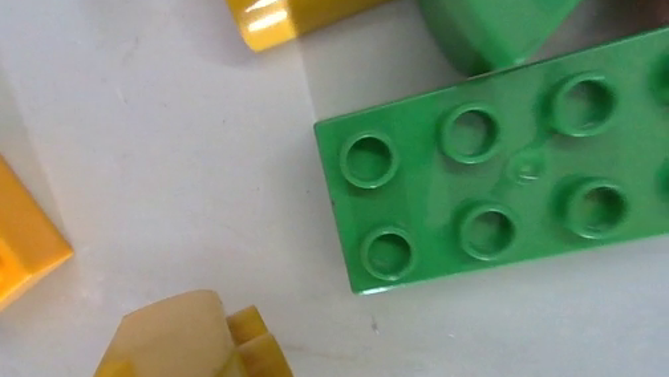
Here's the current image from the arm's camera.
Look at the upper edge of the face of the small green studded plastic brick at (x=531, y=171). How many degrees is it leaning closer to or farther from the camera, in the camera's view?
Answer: 7° closer
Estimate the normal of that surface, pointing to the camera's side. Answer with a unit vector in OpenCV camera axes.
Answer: [-0.02, 0.14, -0.99]
